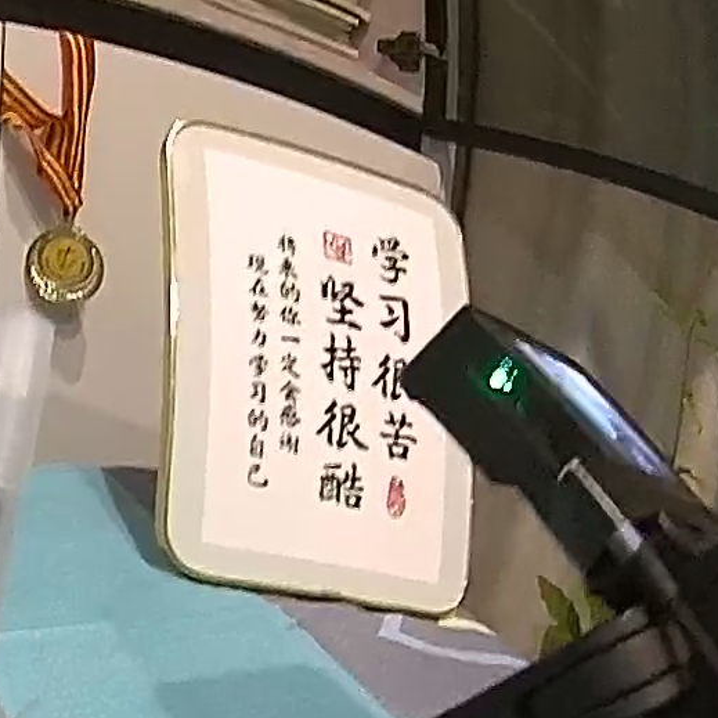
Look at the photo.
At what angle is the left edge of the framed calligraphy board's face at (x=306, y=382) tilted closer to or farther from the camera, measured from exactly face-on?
29 deg closer to the camera

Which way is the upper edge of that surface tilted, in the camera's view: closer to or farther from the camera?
farther from the camera

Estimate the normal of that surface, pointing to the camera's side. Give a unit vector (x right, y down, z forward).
(0.53, -0.22, -0.82)

